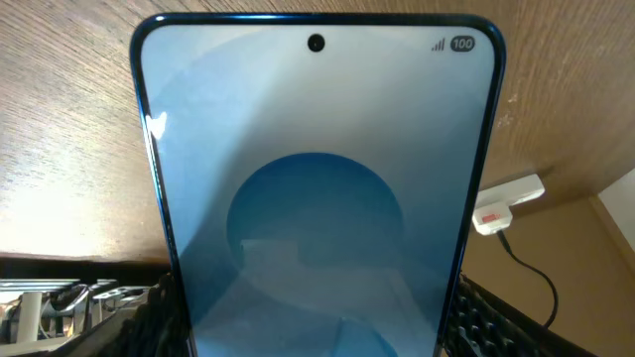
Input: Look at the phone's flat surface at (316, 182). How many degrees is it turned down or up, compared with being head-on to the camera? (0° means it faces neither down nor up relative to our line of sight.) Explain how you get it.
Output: Normal (right, down, forward): x=-0.01, y=0.37, z=-0.93
Result: 23° down
